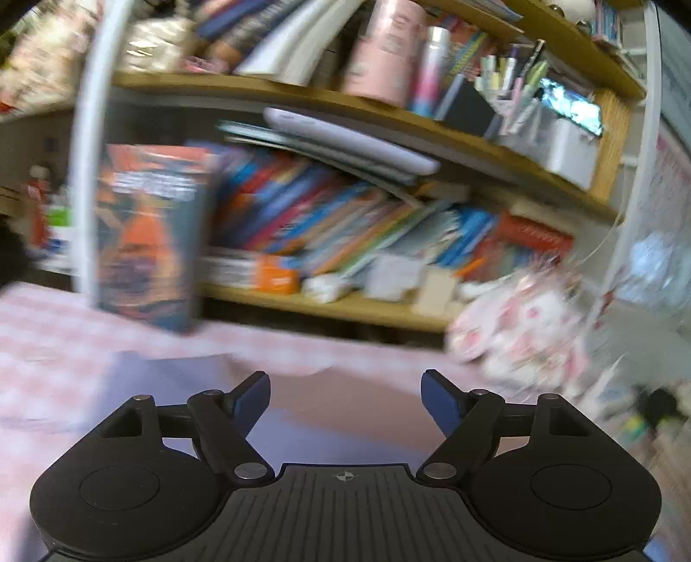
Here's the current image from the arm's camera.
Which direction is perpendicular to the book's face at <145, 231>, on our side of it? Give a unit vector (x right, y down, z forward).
(0.00, 0.15, -0.99)
